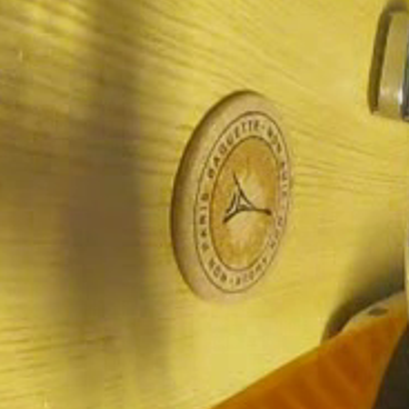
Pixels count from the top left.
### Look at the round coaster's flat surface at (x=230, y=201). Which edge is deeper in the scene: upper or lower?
The lower edge

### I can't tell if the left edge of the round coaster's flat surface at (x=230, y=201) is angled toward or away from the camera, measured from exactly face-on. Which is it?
Toward the camera

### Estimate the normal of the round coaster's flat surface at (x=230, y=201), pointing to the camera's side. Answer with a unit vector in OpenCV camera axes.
[0.87, 0.15, -0.47]

